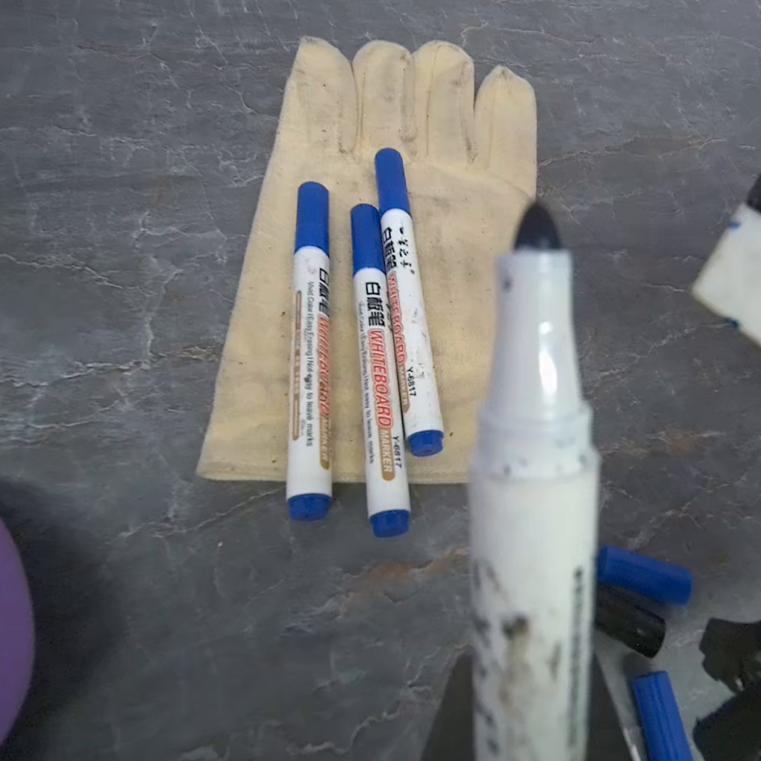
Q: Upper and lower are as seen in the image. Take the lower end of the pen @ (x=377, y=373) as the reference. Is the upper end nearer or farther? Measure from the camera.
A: Farther
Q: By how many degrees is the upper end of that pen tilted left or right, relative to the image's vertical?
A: 5° left
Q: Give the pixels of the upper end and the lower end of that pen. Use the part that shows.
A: (x=363, y=204) and (x=391, y=536)
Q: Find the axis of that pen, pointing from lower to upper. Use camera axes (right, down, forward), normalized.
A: [-0.07, -0.87, 0.50]
